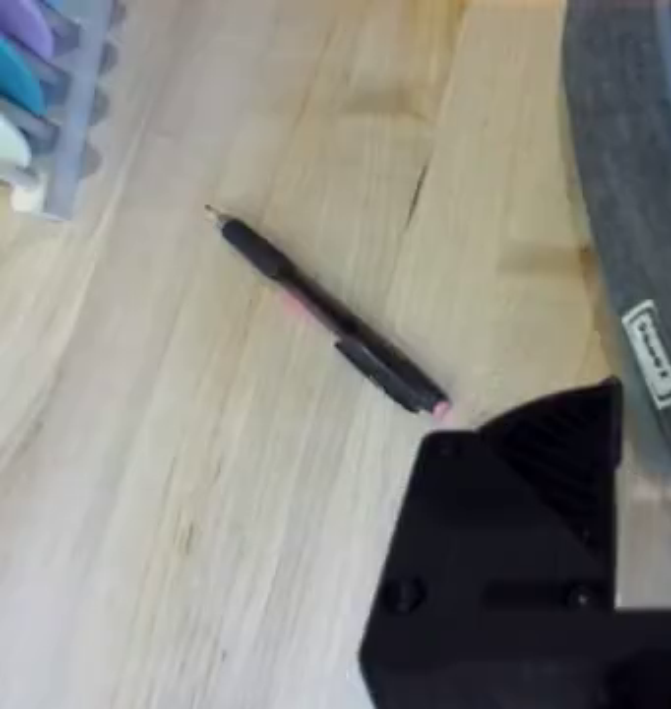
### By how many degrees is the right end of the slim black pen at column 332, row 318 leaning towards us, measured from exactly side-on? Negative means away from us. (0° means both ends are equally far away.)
30

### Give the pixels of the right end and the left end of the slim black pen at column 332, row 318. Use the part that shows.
column 440, row 417 and column 208, row 204

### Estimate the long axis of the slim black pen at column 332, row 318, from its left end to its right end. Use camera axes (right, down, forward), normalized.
(0.63, 0.63, -0.44)

